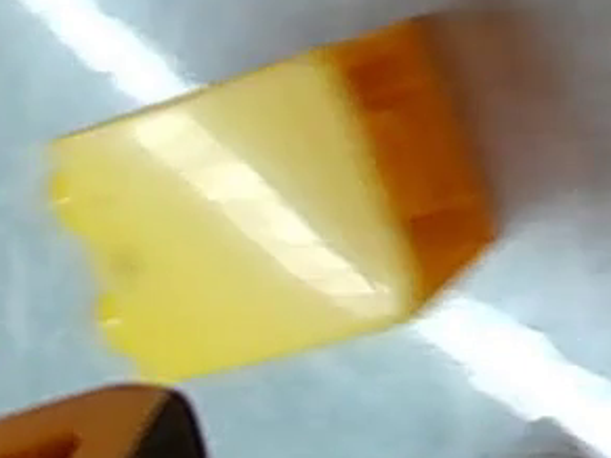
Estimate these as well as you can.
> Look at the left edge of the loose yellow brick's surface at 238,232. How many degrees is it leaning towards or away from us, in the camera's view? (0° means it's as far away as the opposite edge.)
away from us by 25 degrees
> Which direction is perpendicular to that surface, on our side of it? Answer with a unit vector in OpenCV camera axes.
[-0.37, 0.19, -0.91]
